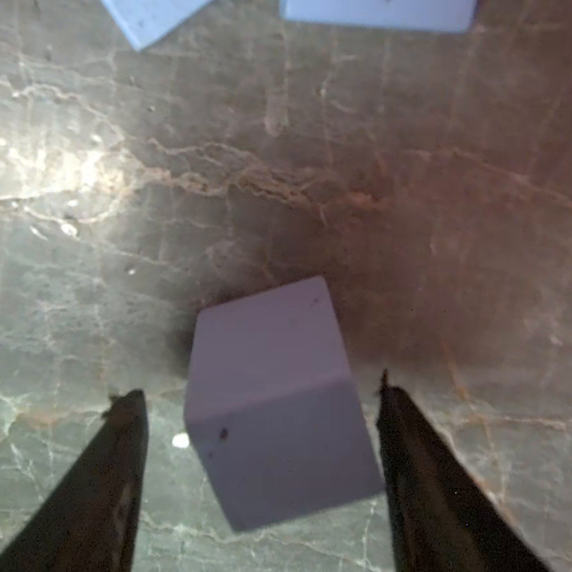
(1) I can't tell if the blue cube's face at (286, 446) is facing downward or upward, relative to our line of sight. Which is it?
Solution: Downward
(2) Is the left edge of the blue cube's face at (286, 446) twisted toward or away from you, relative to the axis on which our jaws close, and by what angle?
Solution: 2° toward me
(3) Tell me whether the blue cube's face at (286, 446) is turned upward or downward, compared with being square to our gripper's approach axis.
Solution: Upward
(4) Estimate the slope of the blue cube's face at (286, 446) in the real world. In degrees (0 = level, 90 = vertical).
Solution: 4°
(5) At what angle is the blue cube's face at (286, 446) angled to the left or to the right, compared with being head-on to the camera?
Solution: 6° to the right
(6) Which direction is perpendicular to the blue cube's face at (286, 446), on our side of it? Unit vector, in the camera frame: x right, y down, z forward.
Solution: (0.08, 0.50, -0.87)
